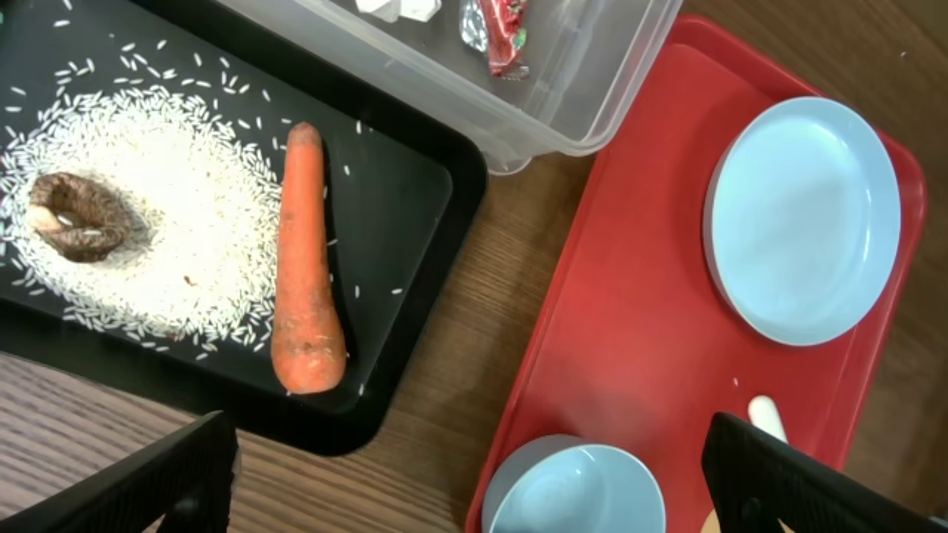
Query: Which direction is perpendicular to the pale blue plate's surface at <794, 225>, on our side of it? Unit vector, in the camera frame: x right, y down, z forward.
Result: x=0.26, y=0.05, z=-0.96
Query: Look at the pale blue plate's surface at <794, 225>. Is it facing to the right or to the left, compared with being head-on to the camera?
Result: Right.
